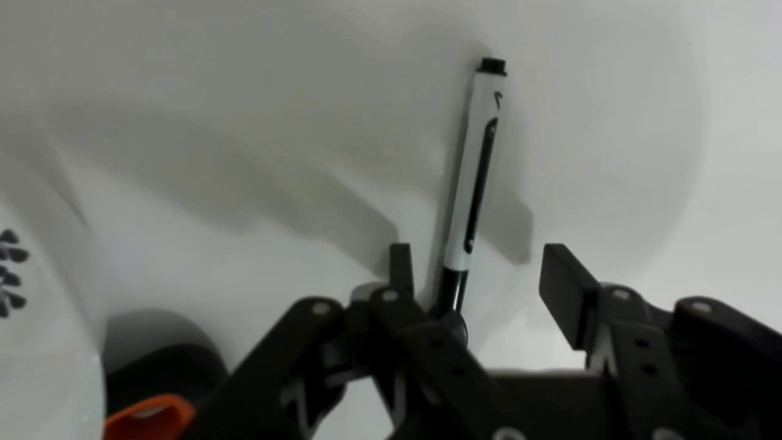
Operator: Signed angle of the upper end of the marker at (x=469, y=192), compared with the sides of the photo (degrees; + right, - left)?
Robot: 10
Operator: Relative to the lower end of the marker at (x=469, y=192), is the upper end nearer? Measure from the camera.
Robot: Yes
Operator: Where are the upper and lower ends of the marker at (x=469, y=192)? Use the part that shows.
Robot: (x=493, y=58) and (x=446, y=319)
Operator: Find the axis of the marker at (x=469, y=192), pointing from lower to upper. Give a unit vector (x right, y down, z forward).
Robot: x=0.12, y=-0.95, z=-0.29
